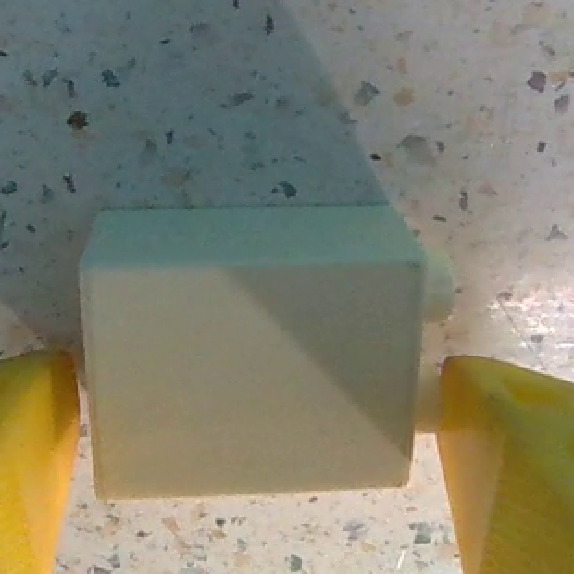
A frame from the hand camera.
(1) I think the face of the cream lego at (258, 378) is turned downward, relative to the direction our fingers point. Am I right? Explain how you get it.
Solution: Normal (right, down, forward): (0.12, 0.42, -0.90)
Fingers: (-0.03, -0.63, 0.77)
Result: no
